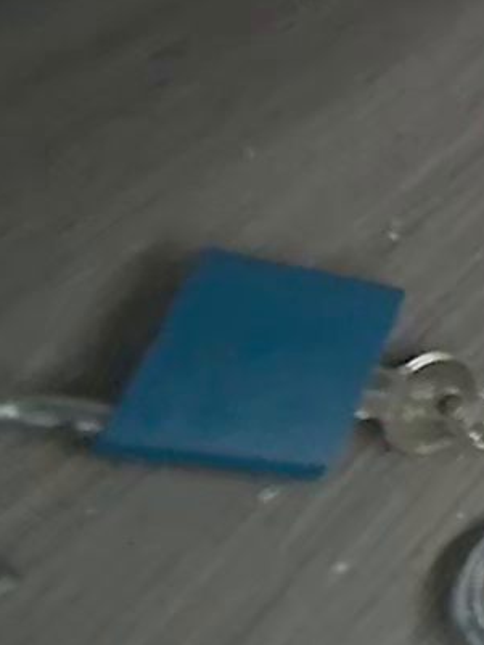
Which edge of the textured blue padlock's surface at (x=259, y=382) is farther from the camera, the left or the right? Right.
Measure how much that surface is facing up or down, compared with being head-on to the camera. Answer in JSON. {"direction": "up", "degrees": 14}
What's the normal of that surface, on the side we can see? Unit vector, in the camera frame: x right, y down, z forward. [0.15, -0.28, -0.95]
